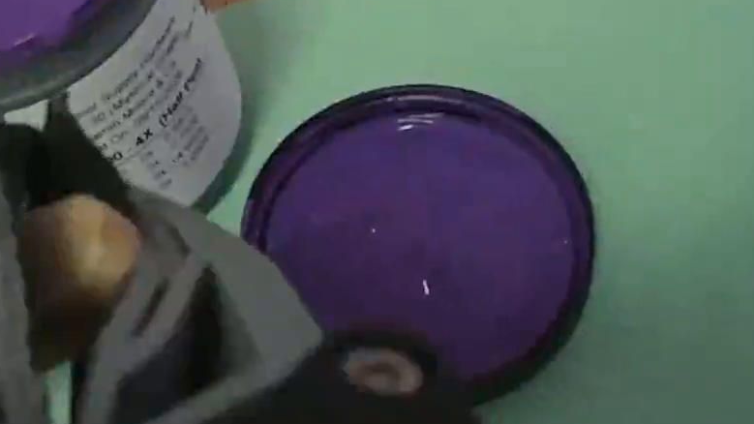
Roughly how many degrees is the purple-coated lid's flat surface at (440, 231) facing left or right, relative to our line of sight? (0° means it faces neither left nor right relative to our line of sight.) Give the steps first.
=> Normal (right, down, forward): (-0.15, -0.48, -0.87)
Result: left by 6°
